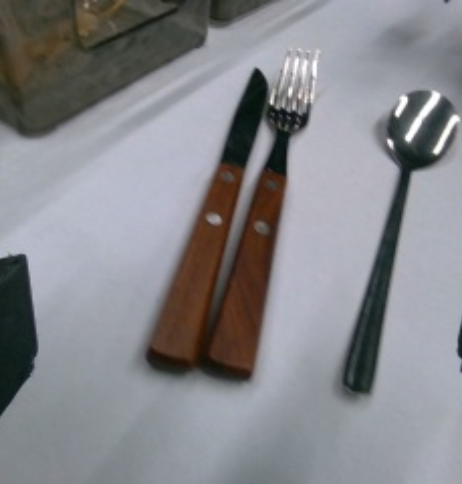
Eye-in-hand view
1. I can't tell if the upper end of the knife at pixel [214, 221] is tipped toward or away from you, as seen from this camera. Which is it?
Away
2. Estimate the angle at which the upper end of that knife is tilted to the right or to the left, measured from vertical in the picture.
18° right
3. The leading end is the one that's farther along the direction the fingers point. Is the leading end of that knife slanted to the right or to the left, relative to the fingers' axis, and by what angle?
14° right
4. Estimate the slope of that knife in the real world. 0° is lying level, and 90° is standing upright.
2°
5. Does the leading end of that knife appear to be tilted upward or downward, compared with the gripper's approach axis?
Up
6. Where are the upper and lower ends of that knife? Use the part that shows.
[262, 71] and [167, 368]
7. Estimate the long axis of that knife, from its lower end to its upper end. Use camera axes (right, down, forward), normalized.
(0.19, -0.69, 0.70)
